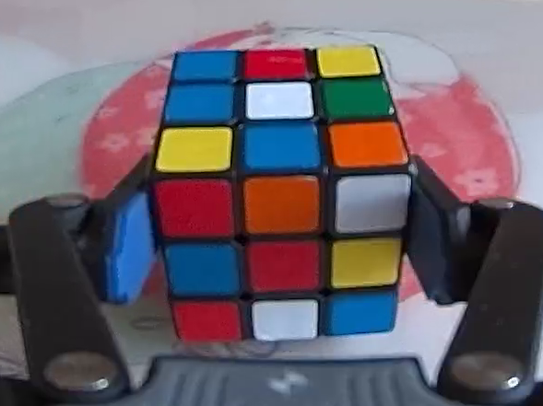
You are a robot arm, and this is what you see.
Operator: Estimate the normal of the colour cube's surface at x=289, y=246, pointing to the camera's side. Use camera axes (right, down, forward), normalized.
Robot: (0.00, 0.59, -0.81)
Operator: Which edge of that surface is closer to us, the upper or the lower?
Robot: upper
